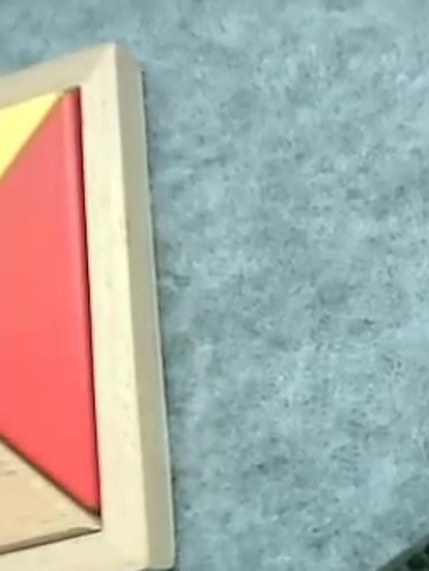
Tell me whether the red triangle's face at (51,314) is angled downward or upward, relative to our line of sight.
upward

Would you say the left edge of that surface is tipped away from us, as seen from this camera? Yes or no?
yes

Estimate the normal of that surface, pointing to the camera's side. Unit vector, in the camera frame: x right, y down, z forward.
x=-0.54, y=-0.31, z=-0.79

